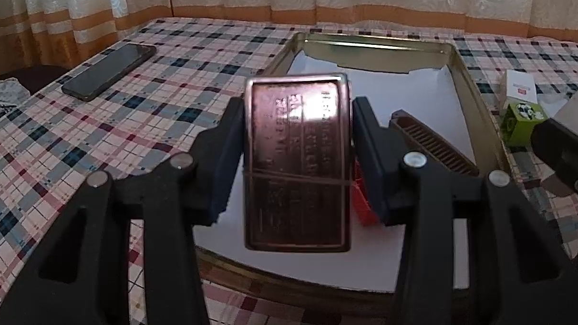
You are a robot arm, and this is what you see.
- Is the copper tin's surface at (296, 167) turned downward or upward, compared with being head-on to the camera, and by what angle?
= Down by 1 degree.
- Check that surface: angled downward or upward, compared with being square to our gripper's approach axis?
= Up.
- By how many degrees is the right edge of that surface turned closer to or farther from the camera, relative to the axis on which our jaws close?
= Closer by 6 degrees.
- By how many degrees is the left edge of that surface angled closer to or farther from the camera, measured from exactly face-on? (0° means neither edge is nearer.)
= Farther by 5 degrees.
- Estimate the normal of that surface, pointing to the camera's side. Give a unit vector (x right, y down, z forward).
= [-0.12, 0.01, -0.99]
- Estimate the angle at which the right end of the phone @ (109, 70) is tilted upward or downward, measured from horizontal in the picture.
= Up by 33 degrees.
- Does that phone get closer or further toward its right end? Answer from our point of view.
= Further.
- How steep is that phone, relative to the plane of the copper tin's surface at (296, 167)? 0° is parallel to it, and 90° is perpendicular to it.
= 42 degrees.
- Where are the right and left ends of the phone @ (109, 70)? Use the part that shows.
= (153, 42) and (66, 98)
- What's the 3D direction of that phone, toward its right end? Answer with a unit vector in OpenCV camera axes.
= [0.32, -0.71, 0.63]
